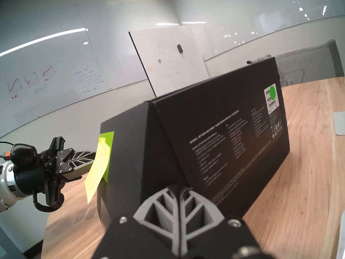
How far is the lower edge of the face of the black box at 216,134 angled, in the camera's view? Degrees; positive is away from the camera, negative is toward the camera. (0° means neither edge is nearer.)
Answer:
-2
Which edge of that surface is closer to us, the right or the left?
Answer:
the left edge
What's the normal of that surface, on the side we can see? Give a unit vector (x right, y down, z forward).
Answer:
(0.51, -0.06, -0.86)
